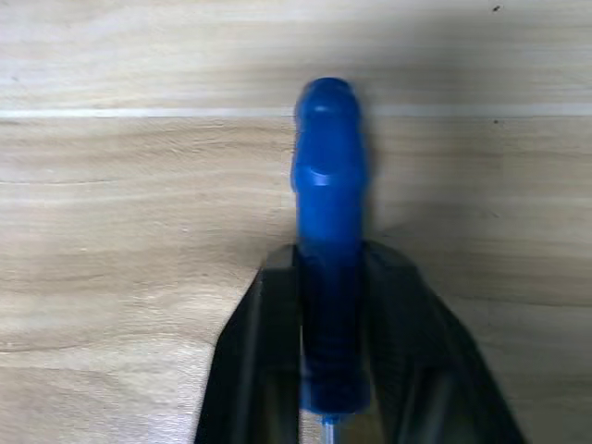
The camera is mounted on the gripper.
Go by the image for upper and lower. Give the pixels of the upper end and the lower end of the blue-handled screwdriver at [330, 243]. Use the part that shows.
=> [328, 77] and [331, 416]
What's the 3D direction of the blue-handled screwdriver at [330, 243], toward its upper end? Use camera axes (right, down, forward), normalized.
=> (0.00, -1.00, 0.06)
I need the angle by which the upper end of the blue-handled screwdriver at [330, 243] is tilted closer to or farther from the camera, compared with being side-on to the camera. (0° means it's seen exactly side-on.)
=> 0 degrees.
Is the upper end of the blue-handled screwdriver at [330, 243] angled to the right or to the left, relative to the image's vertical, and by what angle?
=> 0 degrees.
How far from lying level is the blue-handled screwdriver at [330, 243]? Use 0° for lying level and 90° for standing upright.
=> 12 degrees.
